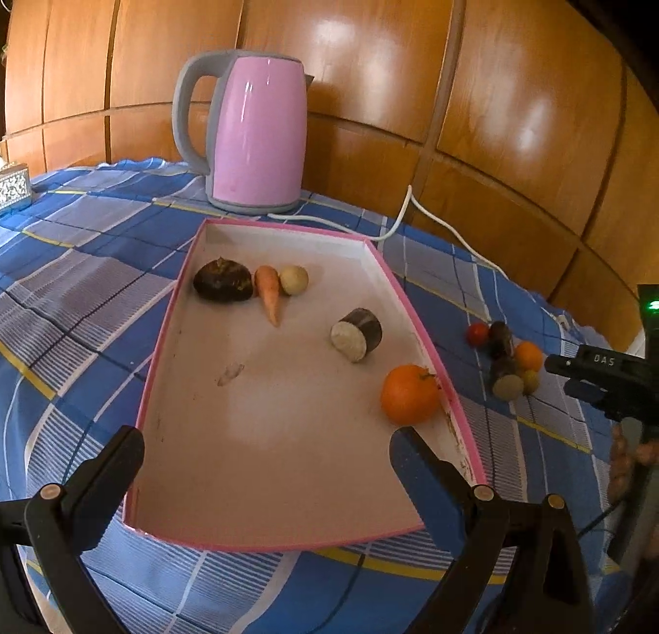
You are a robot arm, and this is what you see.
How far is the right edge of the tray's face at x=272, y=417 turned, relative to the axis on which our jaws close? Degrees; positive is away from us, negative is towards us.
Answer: 6
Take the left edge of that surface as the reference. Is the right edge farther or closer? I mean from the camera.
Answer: farther
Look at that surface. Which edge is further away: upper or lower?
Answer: upper
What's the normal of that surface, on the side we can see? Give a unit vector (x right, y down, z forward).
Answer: x=0.26, y=-0.75, z=-0.62
